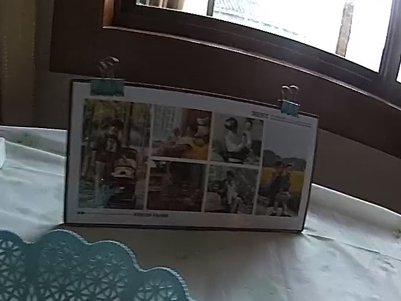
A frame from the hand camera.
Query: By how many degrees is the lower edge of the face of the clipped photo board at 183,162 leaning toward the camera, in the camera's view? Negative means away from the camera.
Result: -8
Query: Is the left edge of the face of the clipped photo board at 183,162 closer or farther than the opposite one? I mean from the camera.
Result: Closer
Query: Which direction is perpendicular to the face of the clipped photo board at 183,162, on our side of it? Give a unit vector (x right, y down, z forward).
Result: (0.39, 0.09, -0.92)
